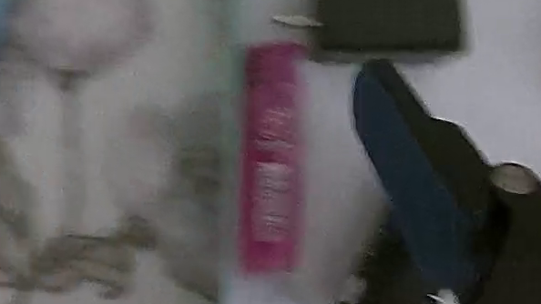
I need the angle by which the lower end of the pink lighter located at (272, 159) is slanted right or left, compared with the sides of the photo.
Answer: 1 degree left.
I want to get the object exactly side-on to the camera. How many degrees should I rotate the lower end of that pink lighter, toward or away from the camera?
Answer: 0 degrees.
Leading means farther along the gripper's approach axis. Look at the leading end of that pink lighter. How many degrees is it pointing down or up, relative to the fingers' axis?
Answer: 50 degrees up.
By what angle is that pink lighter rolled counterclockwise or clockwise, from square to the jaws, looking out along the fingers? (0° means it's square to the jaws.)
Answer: 3 degrees clockwise.
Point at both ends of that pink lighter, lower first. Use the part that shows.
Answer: (269, 275) and (272, 43)
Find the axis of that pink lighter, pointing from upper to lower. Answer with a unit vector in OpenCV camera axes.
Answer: (0.01, 1.00, -0.01)
